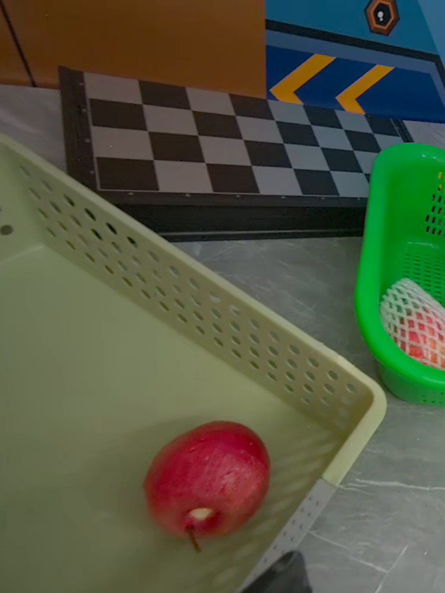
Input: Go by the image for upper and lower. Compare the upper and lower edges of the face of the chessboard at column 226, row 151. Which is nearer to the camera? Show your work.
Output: Normal (right, down, forward): x=-0.06, y=-0.63, z=-0.78
Result: Lower
